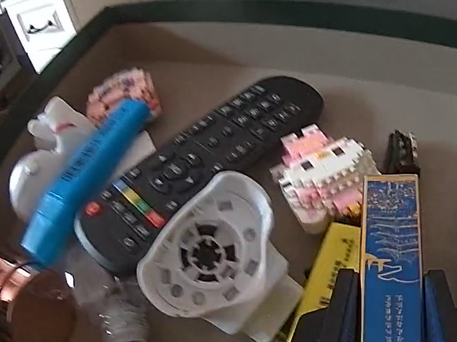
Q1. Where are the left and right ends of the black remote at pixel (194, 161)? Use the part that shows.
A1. (87, 252) and (310, 80)

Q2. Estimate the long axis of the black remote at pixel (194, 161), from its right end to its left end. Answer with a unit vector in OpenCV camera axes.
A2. [-0.70, 0.55, -0.45]

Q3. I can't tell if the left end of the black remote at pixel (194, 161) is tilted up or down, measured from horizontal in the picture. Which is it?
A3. down

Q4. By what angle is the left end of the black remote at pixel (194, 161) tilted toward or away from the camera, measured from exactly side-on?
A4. 27 degrees toward

